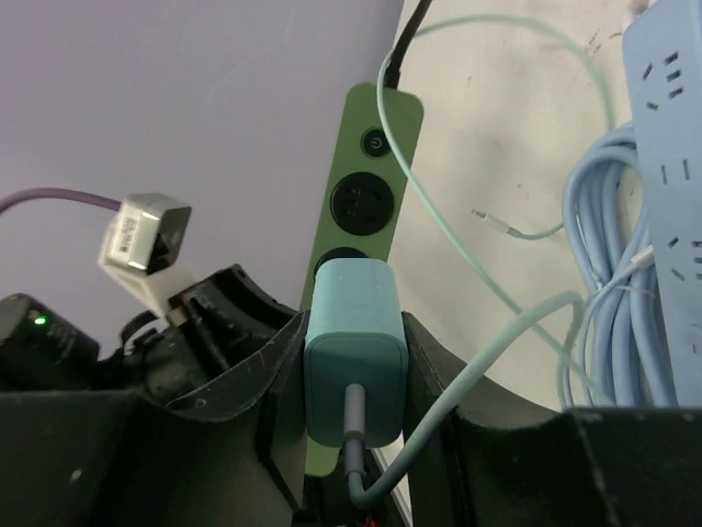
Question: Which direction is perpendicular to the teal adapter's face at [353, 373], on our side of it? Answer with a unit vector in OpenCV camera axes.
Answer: x=-0.06, y=0.28, z=-0.96

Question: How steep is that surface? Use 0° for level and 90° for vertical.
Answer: 65°

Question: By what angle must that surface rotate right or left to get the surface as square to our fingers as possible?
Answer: turn it right by 3°

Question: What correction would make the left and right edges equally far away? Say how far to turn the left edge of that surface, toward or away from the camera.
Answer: turn it toward the camera by 4°

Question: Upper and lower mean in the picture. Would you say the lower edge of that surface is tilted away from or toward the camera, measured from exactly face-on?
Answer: away from the camera

